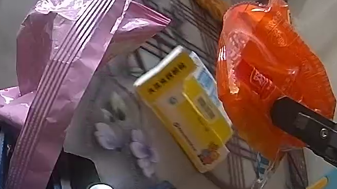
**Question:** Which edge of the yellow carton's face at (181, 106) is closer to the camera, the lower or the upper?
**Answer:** the upper edge

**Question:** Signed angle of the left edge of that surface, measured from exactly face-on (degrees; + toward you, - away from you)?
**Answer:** 4

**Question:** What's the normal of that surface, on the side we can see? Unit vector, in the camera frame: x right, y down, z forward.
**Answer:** x=0.03, y=0.30, z=-0.95

